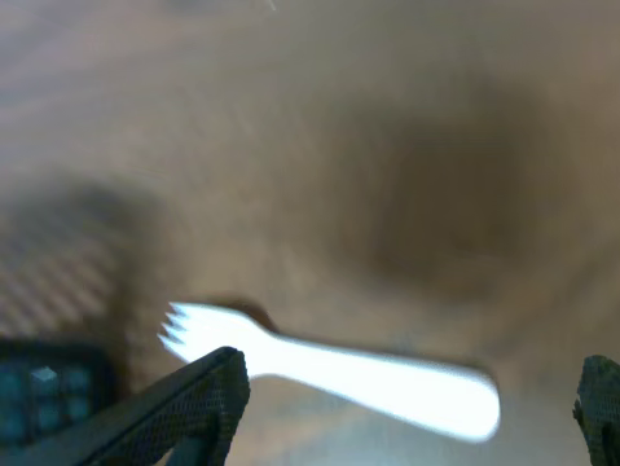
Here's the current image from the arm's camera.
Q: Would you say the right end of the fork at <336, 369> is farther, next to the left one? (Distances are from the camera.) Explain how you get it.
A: Ends: right <499, 420>; left <166, 314>
Axis, left to right (right, down, forward): x=0.90, y=0.25, z=-0.36
Result: No.
